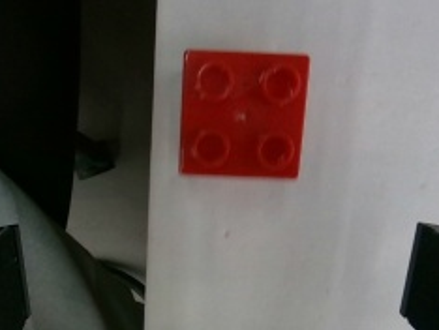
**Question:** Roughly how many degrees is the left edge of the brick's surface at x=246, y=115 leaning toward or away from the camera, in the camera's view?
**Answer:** 12 degrees toward

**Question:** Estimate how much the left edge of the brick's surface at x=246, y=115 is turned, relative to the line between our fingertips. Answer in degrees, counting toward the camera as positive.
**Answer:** 1

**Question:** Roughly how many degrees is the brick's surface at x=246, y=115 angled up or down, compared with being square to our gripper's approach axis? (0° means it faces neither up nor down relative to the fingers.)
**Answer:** 5 degrees up

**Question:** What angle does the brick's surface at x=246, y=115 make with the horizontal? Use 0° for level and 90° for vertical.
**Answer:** 1 degree

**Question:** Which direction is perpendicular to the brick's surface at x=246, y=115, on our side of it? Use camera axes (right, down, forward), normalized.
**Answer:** [0.14, 0.07, -0.99]

